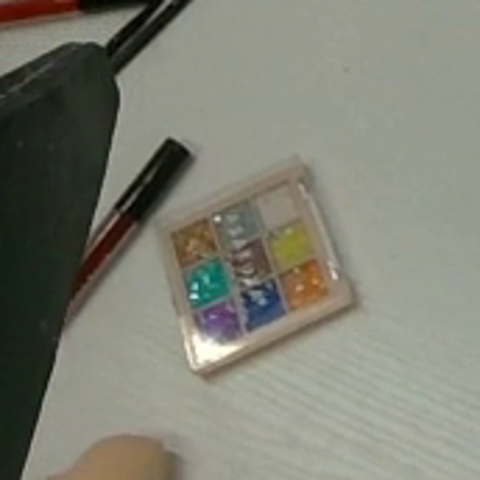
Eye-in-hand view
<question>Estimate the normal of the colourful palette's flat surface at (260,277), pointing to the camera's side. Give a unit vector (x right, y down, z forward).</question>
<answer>x=-0.31, y=-0.33, z=-0.89</answer>
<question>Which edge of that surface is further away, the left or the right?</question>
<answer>left</answer>
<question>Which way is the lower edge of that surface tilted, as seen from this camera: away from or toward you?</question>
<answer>toward</answer>
